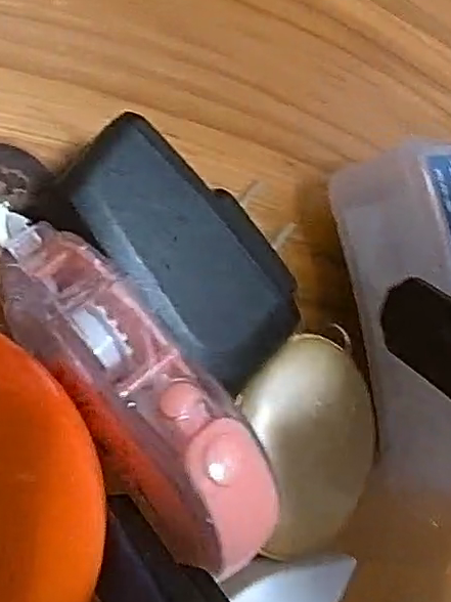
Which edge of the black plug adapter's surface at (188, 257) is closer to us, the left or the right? left
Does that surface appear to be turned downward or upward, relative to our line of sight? up
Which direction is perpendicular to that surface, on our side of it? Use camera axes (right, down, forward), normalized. x=0.54, y=-0.11, z=-0.83
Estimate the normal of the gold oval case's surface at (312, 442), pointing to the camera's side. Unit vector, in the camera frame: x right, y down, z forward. x=0.58, y=-0.09, z=-0.81
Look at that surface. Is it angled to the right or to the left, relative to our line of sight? right
